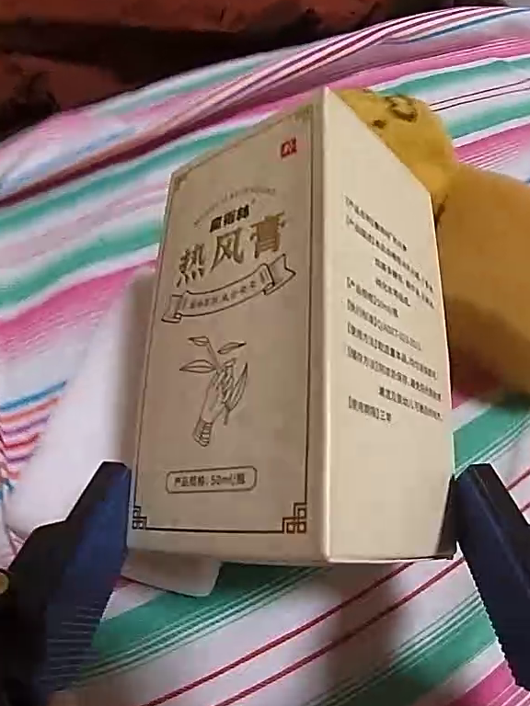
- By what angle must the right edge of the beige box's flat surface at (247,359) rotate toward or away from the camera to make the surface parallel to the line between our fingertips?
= Turn it away from the camera by 36 degrees.
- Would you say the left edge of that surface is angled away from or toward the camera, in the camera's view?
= Away.
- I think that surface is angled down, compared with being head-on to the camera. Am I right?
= No.
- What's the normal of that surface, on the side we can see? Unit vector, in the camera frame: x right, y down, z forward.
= (-0.62, -0.30, -0.73)
